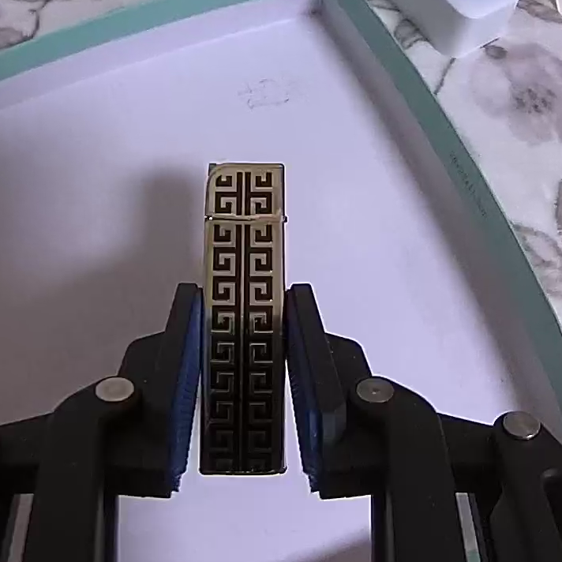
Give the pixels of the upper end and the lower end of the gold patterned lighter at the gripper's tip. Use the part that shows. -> (x=244, y=163) and (x=240, y=475)
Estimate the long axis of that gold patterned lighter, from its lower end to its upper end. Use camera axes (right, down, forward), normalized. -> [-0.01, -0.99, 0.14]
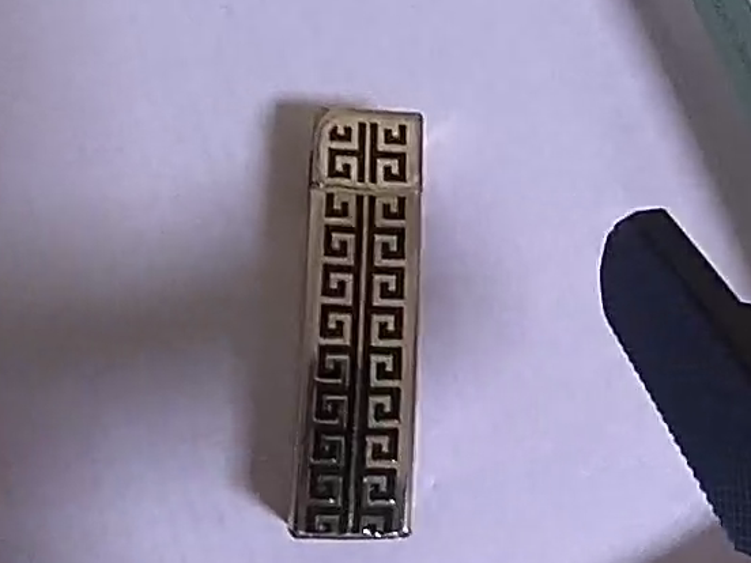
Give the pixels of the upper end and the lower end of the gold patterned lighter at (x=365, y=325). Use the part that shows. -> (x=372, y=108) and (x=351, y=539)
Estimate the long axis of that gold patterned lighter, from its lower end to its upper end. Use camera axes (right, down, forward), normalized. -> [0.03, -0.99, 0.16]
